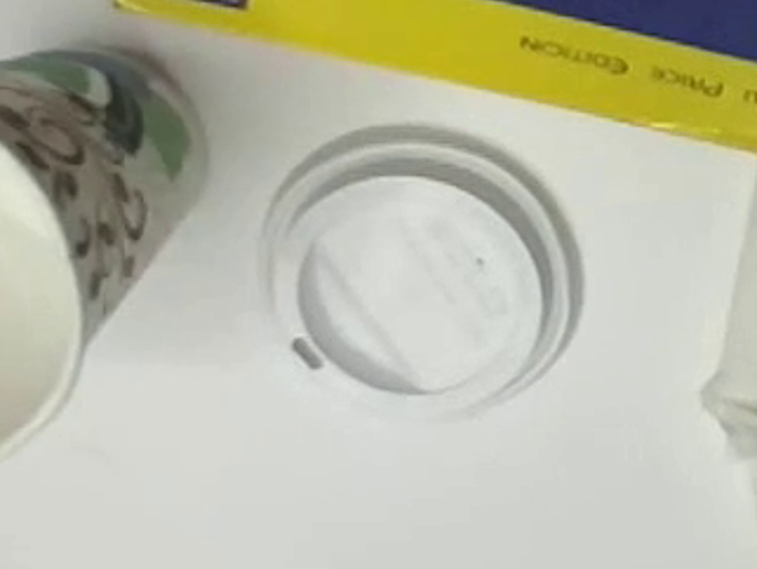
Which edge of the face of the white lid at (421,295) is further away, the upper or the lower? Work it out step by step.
Normal (right, down, forward): x=-0.22, y=0.38, z=-0.90
Result: Lower
